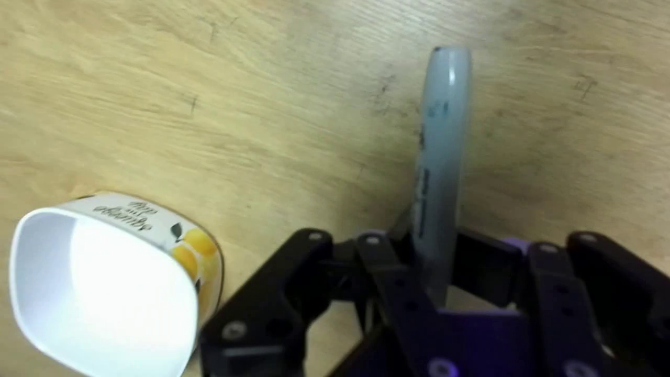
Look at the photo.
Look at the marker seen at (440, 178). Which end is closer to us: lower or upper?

upper

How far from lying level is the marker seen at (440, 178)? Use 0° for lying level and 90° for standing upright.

10°

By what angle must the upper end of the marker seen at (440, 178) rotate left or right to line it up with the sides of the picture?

turn it left by 6°

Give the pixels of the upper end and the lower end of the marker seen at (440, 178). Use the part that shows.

(454, 46) and (427, 304)

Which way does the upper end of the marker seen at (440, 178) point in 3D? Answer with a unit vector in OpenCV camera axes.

x=0.06, y=-0.98, z=-0.18

